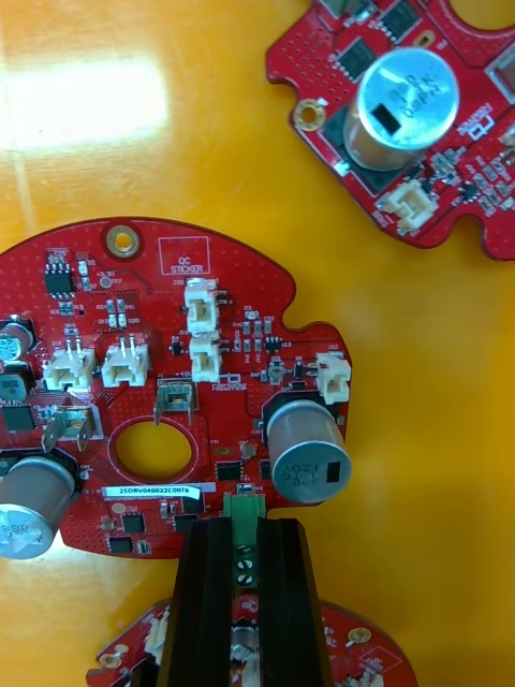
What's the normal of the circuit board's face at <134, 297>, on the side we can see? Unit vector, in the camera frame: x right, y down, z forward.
(0.08, 0.38, -0.92)

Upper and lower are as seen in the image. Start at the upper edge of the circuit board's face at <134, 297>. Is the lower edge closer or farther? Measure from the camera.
Farther

